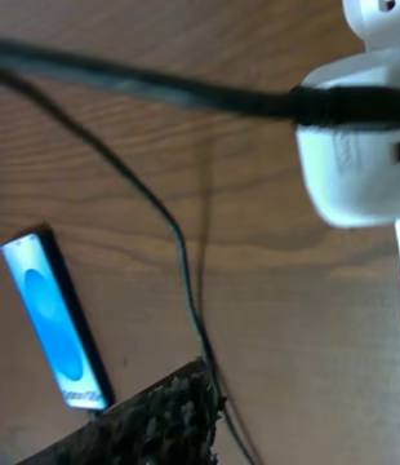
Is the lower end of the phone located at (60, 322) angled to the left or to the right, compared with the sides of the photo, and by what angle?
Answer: Right by 20 degrees
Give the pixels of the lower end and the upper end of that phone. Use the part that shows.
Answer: (93, 414) and (26, 229)
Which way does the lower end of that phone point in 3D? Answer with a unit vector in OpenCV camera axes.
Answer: [0.25, 0.97, 0.06]
